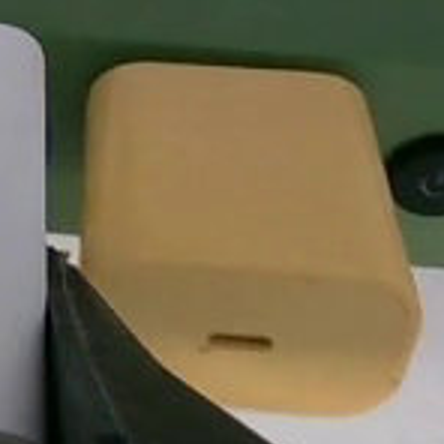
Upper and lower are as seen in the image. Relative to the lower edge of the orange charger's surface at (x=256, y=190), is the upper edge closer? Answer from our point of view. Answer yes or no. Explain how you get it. Normal (right, down, forward): (0.12, -0.67, -0.74)
Result: no
